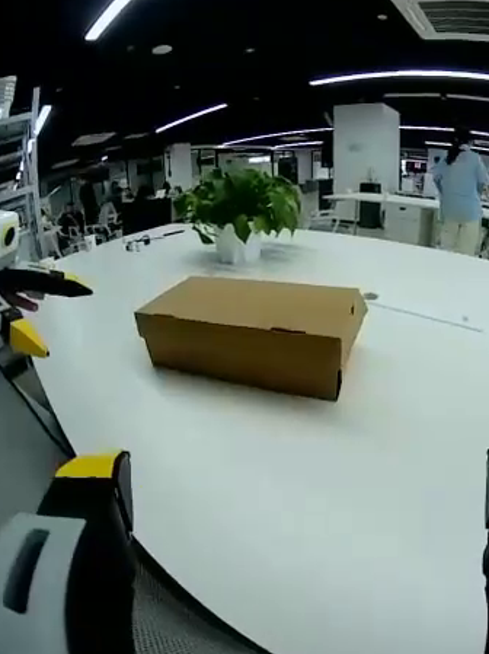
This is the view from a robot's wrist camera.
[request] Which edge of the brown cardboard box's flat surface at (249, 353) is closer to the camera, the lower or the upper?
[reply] upper
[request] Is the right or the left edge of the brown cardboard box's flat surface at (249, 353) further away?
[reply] left
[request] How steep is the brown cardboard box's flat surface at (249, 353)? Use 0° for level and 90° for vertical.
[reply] 89 degrees
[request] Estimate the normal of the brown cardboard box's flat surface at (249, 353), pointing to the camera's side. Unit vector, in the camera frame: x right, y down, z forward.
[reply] x=-0.43, y=0.48, z=-0.77
